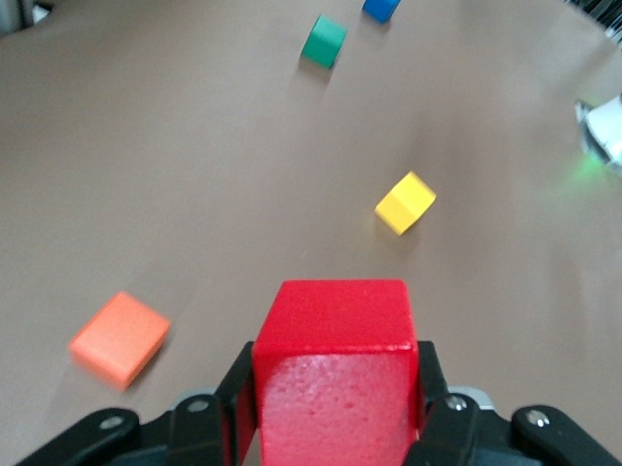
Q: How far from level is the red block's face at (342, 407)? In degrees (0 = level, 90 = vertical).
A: 51 degrees
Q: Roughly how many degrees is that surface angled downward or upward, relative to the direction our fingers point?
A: down by 5 degrees
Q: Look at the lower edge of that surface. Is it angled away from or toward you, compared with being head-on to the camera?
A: away
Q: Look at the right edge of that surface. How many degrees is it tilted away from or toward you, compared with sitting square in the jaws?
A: 0 degrees
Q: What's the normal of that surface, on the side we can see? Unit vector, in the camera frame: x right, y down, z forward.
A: (-0.12, 0.24, -0.96)
